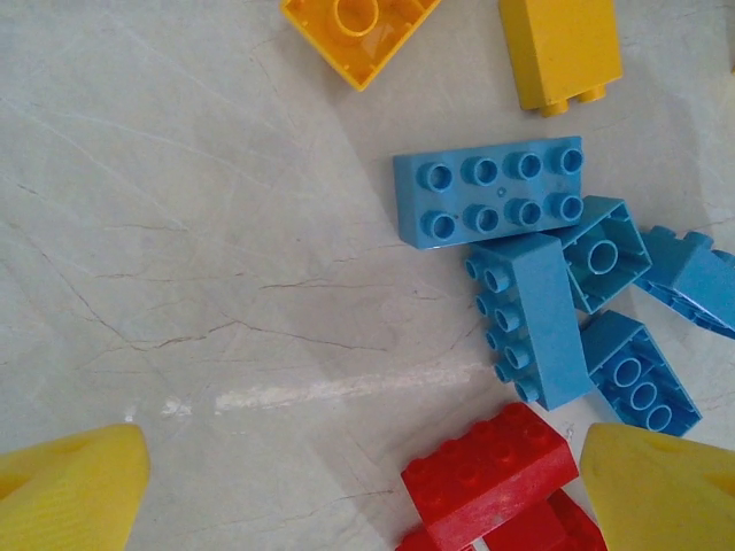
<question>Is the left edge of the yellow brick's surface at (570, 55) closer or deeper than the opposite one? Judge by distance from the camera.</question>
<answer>Closer</answer>
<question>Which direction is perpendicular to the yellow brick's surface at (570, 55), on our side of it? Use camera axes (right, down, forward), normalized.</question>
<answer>x=0.22, y=0.26, z=-0.94</answer>
